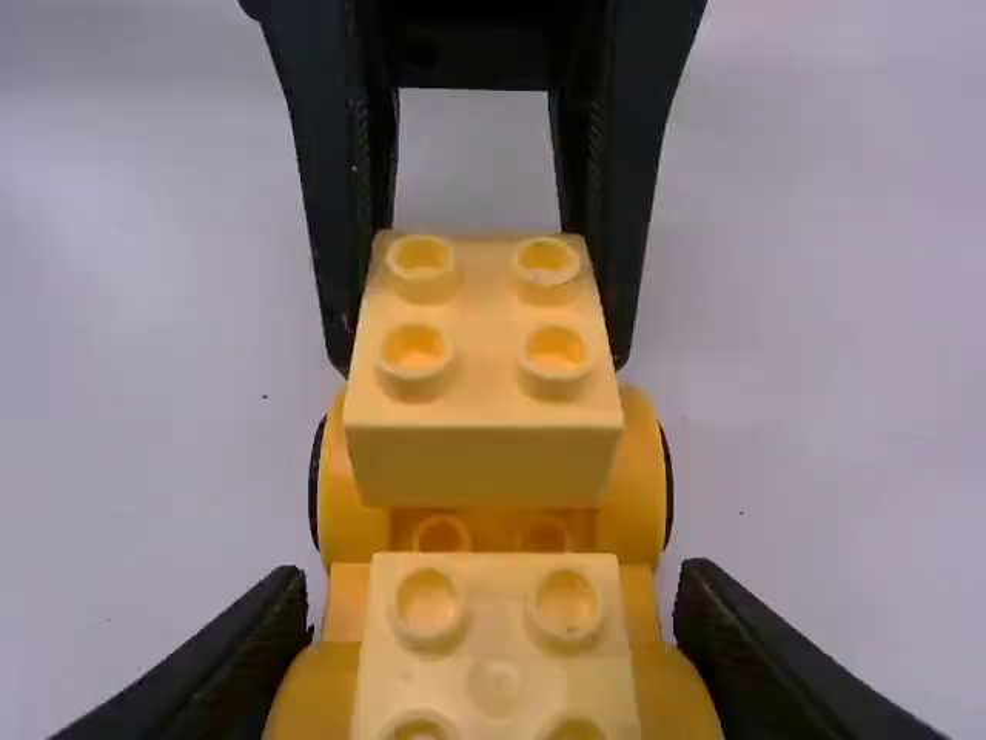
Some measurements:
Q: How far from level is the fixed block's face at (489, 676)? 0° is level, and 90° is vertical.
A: 4 degrees
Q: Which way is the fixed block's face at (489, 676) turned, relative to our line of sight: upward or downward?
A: up
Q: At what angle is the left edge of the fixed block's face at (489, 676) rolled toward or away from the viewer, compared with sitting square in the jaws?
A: 3 degrees toward
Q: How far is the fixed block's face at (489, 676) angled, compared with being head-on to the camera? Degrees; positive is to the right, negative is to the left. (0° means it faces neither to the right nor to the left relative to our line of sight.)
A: 1
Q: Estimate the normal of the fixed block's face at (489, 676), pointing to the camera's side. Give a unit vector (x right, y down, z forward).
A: x=0.03, y=-0.70, z=-0.72
